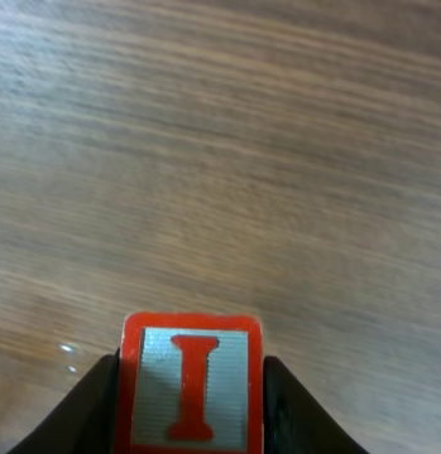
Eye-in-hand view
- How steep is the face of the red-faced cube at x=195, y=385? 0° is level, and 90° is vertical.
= 37°.
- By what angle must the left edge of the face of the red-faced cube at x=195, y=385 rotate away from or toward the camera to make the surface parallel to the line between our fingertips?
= Turn it 2° toward the camera.
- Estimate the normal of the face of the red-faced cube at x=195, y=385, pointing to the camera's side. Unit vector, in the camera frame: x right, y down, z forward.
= x=0.03, y=-0.33, z=-0.94
